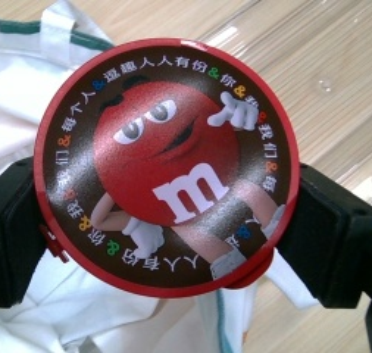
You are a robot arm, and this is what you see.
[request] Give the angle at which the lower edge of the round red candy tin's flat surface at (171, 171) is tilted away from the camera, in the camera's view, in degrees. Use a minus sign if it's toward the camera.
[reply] -7
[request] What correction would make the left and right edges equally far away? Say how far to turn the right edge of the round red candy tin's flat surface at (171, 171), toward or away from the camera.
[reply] Turn it 6 degrees toward the camera.
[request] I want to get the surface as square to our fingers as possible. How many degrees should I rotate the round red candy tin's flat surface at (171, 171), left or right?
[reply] 0 degrees.
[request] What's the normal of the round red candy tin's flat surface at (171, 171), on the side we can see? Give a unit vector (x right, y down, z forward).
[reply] x=0.15, y=-0.11, z=-0.98
